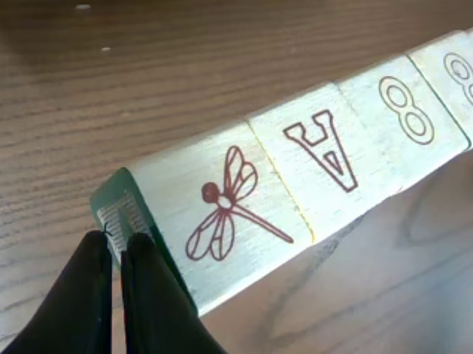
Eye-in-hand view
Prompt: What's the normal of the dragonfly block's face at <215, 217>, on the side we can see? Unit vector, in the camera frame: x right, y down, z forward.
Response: [0.54, -0.28, -0.79]

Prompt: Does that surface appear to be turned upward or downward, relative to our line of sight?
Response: Up.

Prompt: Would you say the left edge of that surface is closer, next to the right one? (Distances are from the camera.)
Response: Yes.

